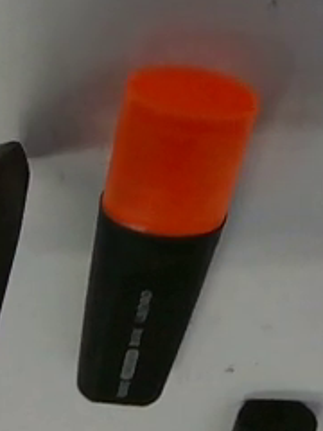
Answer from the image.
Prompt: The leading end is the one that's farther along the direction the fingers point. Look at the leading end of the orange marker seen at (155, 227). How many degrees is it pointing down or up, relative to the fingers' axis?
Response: 73° up

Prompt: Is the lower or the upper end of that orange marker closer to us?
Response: Upper

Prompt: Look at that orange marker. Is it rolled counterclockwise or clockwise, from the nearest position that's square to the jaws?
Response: Clockwise

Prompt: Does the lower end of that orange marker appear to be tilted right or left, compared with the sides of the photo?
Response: Left

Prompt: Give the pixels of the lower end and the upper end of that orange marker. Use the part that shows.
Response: (113, 404) and (194, 66)

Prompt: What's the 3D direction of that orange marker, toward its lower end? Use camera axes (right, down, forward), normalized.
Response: (-0.17, 0.70, 0.69)

